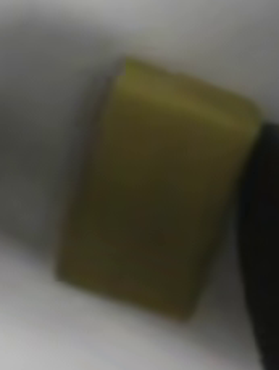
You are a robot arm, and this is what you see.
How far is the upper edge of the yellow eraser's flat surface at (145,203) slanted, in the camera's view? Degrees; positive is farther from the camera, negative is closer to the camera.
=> -28
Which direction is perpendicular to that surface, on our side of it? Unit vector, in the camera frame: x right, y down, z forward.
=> x=-0.06, y=0.45, z=-0.89
